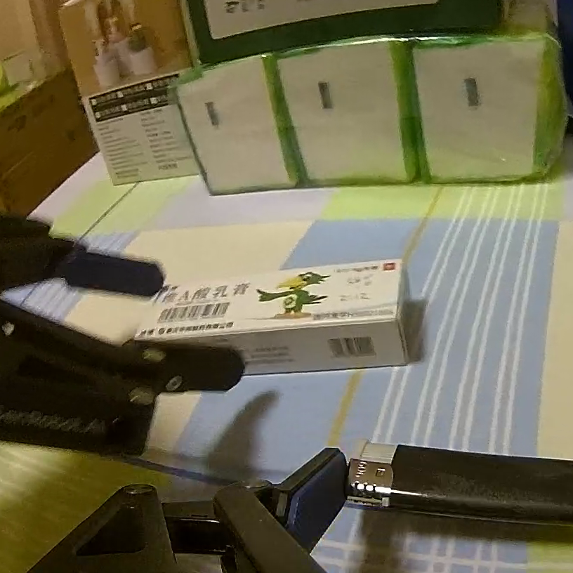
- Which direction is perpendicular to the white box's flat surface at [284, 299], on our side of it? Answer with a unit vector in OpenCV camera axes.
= x=-0.29, y=-0.76, z=-0.58
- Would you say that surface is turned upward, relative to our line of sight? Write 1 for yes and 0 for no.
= 1
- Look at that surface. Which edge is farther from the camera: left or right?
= Left.
